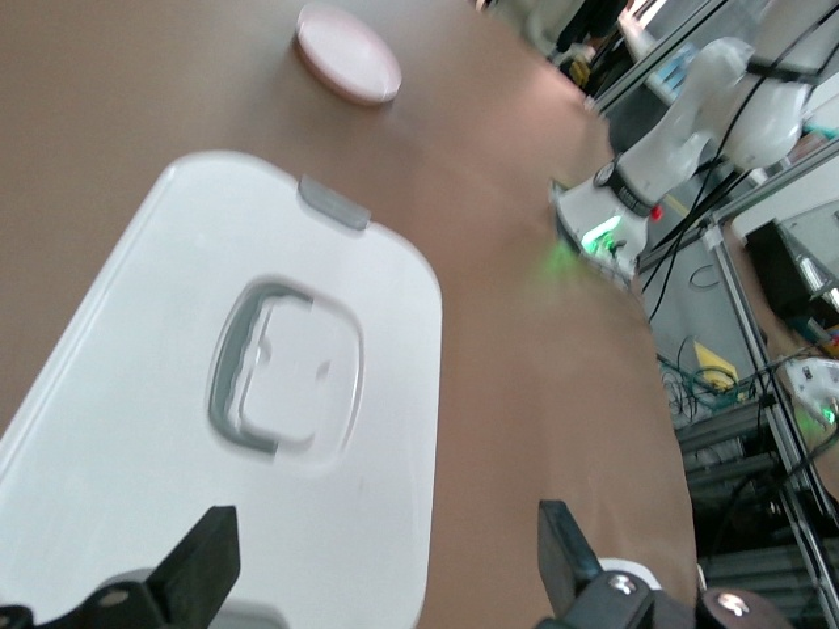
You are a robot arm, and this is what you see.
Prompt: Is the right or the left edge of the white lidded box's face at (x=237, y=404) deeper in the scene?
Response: the right edge

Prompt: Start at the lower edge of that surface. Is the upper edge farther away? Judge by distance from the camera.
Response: yep

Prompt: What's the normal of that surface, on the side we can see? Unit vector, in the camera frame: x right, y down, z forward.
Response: (0.58, -0.49, -0.65)

